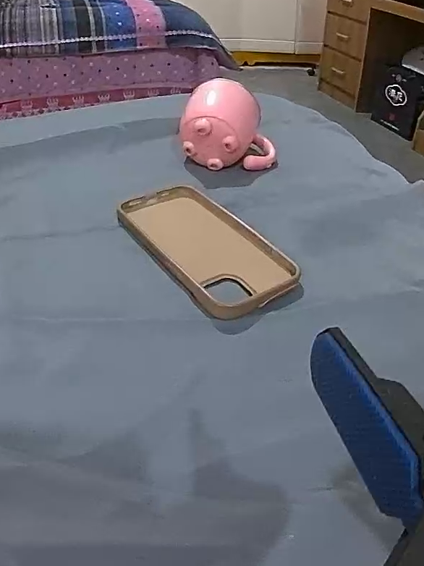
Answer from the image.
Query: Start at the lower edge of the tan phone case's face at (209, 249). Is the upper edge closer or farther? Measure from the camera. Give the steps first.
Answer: Normal (right, down, forward): [0.08, -0.74, -0.67]
Result: Farther.
